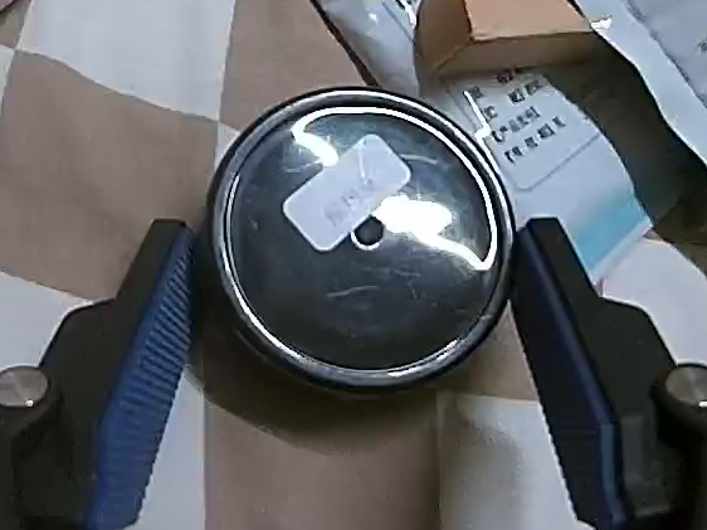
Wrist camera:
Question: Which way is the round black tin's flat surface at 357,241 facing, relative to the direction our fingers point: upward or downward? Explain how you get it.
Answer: Normal (right, down, forward): (0.09, -0.14, -0.99)
Fingers: (-0.02, -0.53, 0.85)
Result: Up.

